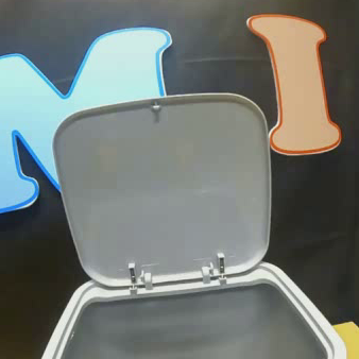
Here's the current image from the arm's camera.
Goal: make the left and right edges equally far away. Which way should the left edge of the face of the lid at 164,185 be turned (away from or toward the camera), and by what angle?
turn it 2 degrees away from the camera
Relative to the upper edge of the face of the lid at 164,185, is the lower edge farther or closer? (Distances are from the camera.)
farther
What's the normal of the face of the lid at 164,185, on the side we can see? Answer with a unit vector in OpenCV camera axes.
(0.07, 0.18, -0.98)
